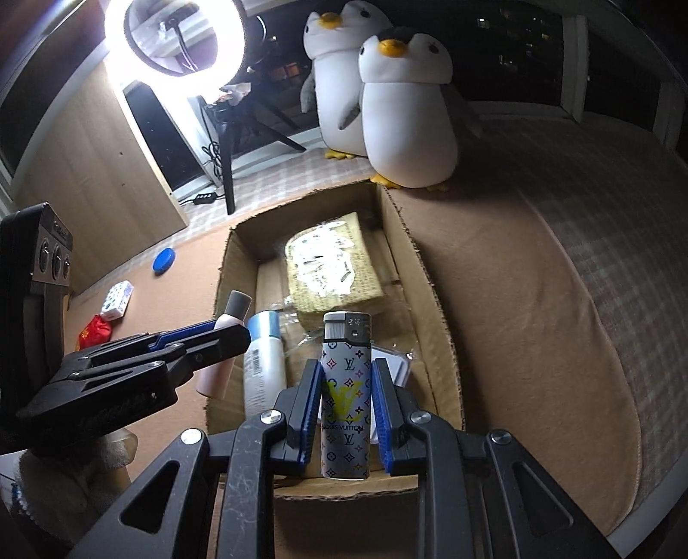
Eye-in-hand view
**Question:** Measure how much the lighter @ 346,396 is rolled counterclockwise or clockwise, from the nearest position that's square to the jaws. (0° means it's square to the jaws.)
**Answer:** Clockwise by 1 deg

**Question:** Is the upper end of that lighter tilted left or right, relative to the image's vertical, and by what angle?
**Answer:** Right by 1 deg

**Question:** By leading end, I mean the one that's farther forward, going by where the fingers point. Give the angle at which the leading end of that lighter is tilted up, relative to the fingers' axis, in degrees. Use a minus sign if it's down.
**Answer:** 58

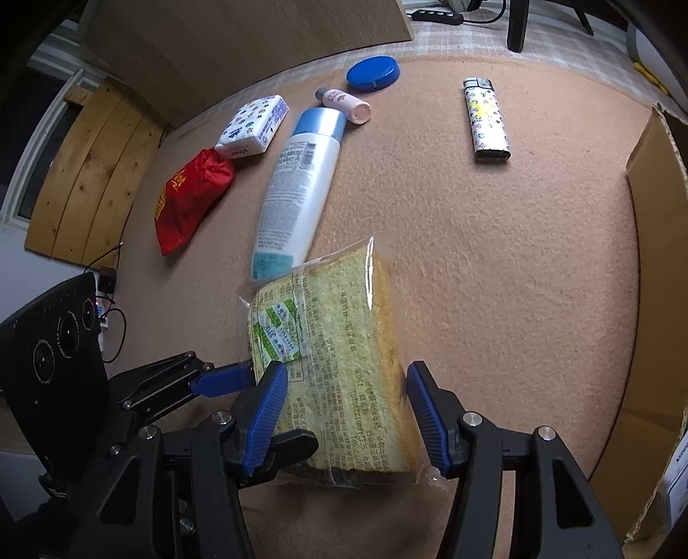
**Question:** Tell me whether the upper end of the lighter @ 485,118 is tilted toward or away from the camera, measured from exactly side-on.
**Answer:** Away

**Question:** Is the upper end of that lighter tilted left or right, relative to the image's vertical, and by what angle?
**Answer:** Left by 13 deg

